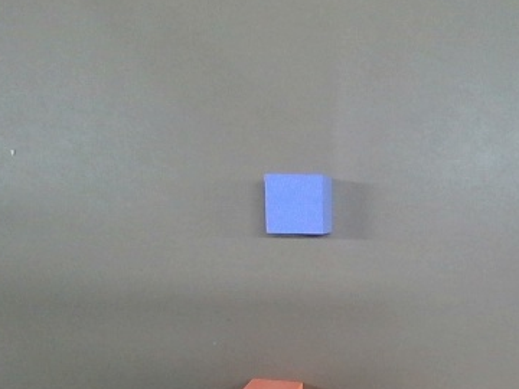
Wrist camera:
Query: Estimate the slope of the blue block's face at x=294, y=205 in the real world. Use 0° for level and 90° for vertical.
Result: 1°
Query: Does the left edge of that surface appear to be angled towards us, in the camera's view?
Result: nope
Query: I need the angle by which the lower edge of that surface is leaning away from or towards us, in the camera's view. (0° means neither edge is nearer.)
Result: away from us by 2°
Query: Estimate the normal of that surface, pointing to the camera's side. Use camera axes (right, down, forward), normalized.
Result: (-0.29, 0.01, -0.96)
